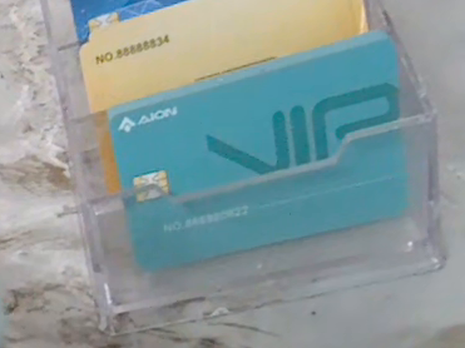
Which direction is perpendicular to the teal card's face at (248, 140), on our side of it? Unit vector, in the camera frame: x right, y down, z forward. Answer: [0.18, 0.20, -0.96]
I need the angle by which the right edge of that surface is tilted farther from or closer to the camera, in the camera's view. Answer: Farther from the camera by 11 degrees
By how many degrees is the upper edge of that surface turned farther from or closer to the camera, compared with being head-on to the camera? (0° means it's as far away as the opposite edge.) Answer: Closer to the camera by 10 degrees
